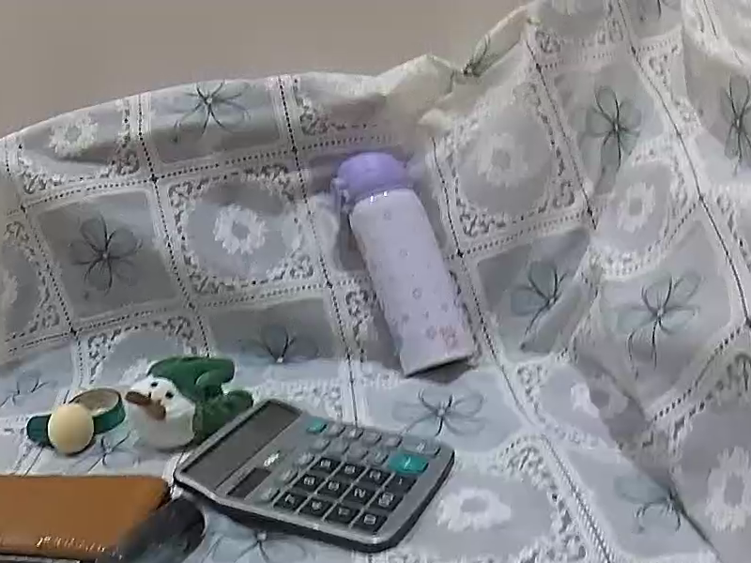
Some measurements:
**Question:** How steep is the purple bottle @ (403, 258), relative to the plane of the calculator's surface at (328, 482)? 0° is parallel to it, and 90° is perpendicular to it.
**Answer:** 56°

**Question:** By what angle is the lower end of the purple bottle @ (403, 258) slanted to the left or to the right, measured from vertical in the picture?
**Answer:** Right by 20°

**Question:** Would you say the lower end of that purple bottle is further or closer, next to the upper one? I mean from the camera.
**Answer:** Closer

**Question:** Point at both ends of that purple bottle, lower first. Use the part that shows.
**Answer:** (439, 366) and (362, 152)

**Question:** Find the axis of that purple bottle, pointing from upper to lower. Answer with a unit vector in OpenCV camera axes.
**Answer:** [0.30, 0.93, -0.22]

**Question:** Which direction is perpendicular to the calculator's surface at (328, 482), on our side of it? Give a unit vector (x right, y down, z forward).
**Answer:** [-0.04, -0.95, -0.29]

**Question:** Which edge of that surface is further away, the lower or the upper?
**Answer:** Upper

